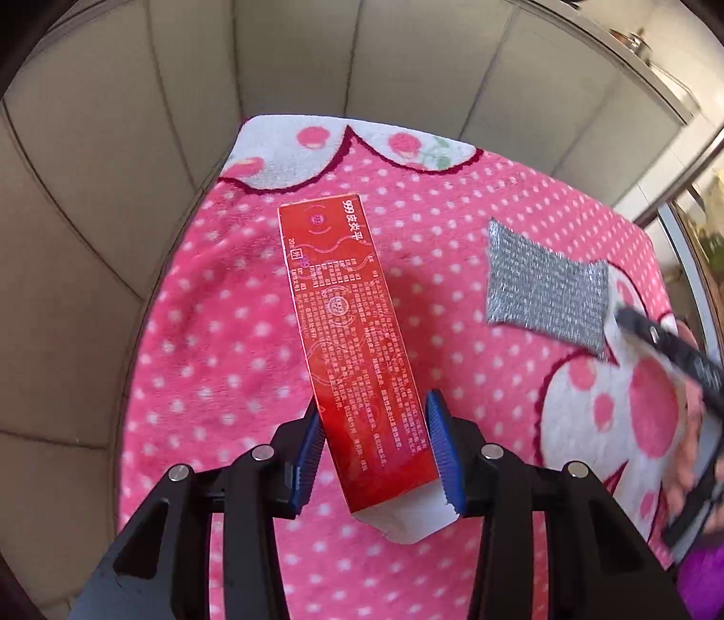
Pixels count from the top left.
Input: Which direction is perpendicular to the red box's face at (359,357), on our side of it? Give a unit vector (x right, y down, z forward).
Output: [0.13, -0.27, -0.95]
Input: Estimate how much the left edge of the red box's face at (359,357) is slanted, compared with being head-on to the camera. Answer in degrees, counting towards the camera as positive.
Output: 7
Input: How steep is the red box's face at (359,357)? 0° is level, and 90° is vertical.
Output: 8°
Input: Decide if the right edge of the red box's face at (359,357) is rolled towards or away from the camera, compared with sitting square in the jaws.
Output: away from the camera
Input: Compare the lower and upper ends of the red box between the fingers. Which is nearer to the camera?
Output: the lower end
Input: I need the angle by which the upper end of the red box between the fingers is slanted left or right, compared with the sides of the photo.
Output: left by 15°
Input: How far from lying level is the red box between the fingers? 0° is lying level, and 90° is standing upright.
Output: 8°
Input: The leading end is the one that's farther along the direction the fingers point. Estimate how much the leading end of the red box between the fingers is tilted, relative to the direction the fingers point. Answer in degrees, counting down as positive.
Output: -64
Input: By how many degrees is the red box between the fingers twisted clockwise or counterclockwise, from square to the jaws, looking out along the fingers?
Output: counterclockwise by 17°
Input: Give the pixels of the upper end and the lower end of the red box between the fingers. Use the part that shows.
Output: (317,197) and (397,502)
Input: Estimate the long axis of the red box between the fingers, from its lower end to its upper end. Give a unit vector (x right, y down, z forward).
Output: [-0.25, -0.94, 0.24]
